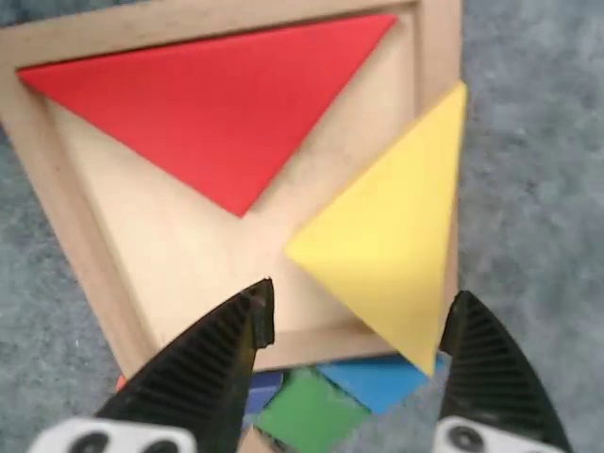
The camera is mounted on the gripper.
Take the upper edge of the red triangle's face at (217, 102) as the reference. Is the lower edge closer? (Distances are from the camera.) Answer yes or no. no
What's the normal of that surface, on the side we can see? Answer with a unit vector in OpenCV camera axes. [0.05, 0.43, -0.90]
